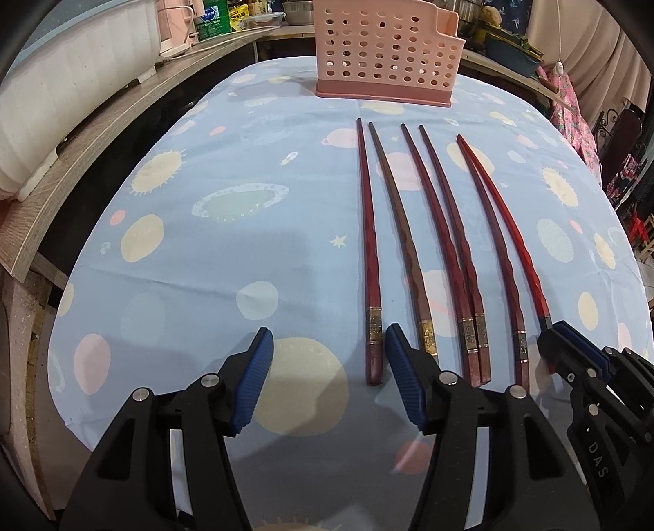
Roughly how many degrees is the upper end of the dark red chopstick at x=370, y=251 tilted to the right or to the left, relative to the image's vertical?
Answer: to the left by 3°
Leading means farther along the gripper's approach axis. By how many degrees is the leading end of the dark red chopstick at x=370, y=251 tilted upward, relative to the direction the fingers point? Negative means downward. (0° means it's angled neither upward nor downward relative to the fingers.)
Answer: 45
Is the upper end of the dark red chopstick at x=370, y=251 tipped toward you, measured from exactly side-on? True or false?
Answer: false
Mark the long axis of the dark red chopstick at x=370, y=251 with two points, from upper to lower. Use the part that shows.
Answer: x=358, y=118 and x=373, y=385
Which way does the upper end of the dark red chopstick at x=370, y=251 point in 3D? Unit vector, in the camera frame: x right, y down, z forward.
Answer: [0.04, -0.87, 0.49]
